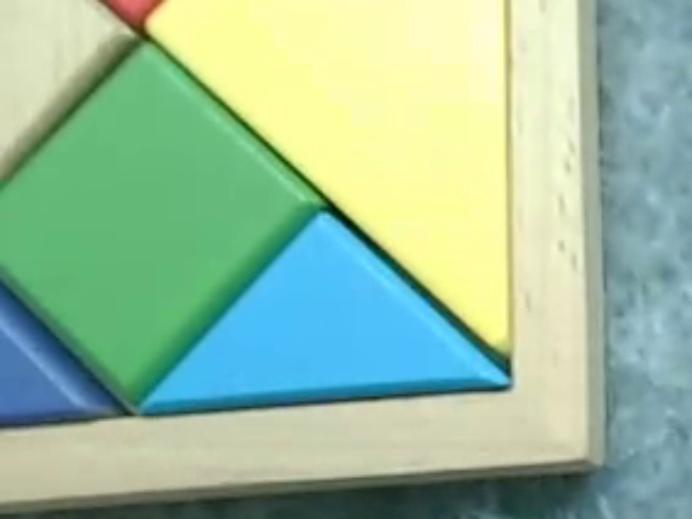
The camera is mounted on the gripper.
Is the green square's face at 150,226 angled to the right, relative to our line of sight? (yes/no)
No
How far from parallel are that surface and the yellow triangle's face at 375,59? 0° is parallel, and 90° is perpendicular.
1°
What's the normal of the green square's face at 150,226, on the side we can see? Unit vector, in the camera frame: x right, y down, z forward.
x=-0.46, y=-0.28, z=-0.84
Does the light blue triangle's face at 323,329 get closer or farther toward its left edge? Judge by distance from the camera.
Farther
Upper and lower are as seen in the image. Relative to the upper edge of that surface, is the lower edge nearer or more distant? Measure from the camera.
Nearer
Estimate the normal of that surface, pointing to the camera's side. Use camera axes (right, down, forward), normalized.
x=-0.46, y=-0.25, z=-0.85
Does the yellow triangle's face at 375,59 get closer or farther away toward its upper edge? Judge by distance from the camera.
Farther away
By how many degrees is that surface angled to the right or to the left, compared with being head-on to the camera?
To the left by 27°
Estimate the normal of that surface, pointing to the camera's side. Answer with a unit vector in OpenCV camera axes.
x=-0.45, y=-0.30, z=-0.84
